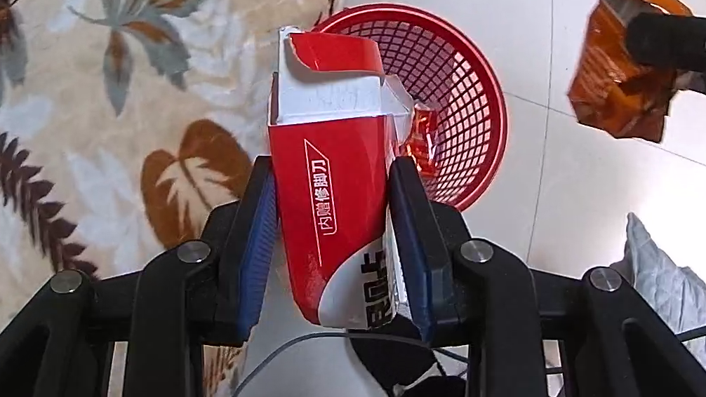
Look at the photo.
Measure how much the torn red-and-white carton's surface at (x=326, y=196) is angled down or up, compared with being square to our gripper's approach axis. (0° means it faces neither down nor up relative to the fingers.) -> Up by 23°
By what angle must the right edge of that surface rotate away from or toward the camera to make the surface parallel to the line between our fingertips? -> 0°
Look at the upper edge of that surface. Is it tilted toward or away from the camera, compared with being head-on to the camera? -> Toward
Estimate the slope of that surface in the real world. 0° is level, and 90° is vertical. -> 20°
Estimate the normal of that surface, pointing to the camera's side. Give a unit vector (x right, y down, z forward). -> x=0.05, y=0.20, z=-0.98
